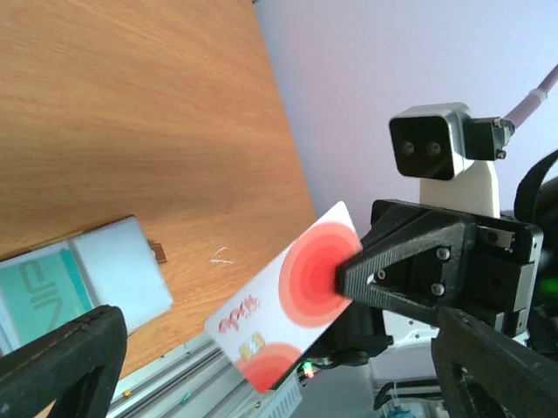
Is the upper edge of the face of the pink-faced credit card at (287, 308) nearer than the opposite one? Yep.
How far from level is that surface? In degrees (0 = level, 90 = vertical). 38 degrees.
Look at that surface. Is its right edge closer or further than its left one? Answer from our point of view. Further.
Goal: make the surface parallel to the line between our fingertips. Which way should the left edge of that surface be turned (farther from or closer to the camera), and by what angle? Turn it farther from the camera by 33 degrees.
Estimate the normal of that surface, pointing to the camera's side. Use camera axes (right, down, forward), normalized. x=0.53, y=0.16, z=-0.83
